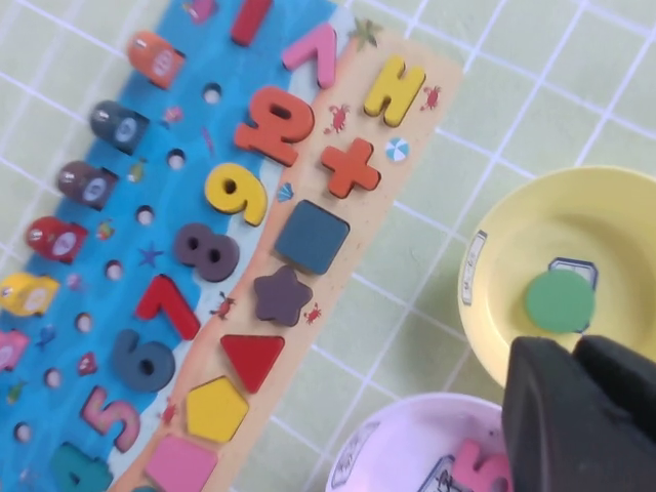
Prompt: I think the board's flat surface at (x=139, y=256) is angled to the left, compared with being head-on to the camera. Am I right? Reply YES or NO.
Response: YES

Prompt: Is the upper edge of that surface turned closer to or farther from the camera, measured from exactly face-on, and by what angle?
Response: 7 degrees farther

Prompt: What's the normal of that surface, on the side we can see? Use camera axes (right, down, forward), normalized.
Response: (-0.20, -0.13, -0.97)

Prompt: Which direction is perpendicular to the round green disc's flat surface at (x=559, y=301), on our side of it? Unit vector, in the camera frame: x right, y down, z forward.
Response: (-0.23, -0.13, -0.96)

